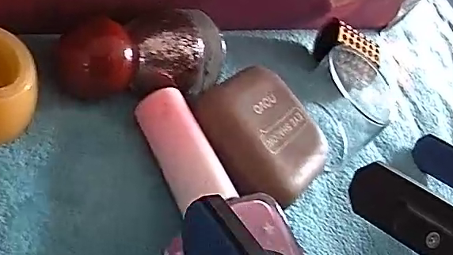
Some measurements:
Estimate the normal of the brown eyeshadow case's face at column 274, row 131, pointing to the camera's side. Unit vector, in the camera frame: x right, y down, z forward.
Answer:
(0.57, -0.52, -0.64)
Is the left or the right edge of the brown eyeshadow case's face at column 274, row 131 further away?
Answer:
The right edge
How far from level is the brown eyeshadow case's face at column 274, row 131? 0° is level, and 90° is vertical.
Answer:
3°
